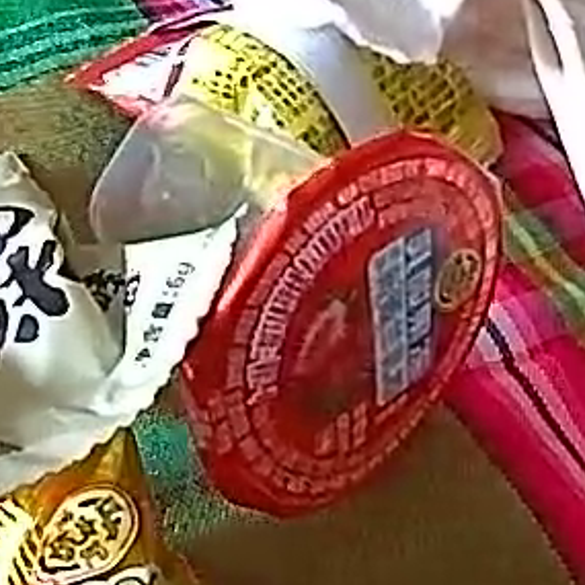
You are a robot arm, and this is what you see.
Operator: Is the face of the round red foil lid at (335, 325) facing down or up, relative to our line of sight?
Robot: down
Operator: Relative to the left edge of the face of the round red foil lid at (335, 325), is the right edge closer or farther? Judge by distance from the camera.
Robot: farther
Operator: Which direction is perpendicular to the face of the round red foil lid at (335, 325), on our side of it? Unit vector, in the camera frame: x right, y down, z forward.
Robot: x=0.64, y=0.37, z=-0.68
